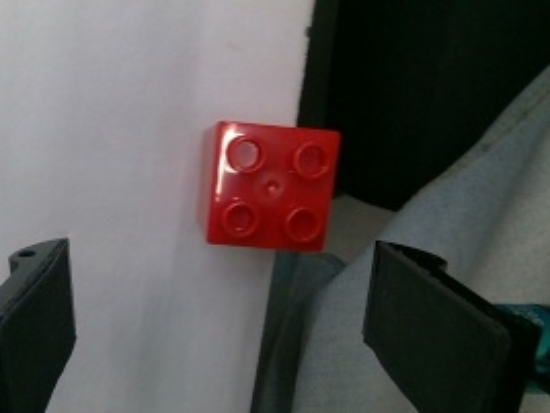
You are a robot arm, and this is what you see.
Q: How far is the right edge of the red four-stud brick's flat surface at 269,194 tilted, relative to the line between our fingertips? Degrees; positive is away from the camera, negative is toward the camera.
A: -1
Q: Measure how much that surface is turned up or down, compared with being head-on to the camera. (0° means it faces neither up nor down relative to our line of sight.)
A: 2 degrees down
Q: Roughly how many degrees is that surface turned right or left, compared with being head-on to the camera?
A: 11 degrees right
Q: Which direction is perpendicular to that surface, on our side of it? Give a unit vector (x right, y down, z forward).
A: (0.20, 0.06, -0.98)
